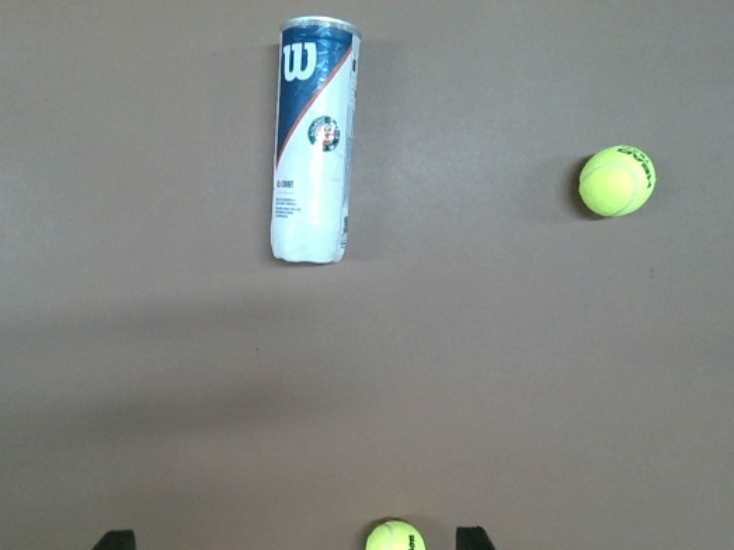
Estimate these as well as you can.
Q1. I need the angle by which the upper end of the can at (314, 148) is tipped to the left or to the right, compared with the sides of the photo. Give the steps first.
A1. Ends: upper (321, 16); lower (308, 263)
Result: Right by 3°

